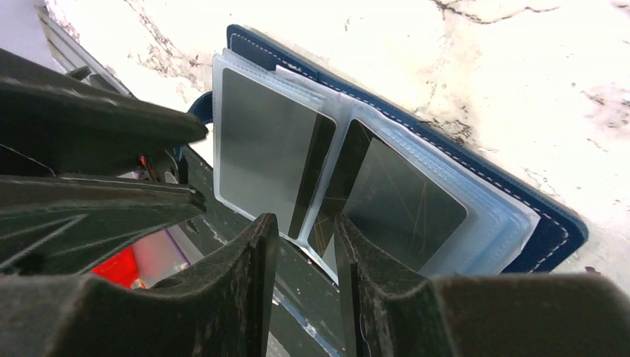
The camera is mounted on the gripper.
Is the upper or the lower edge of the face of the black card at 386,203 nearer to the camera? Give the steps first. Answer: Normal (right, down, forward): (-0.70, 0.37, -0.61)
Result: Upper.
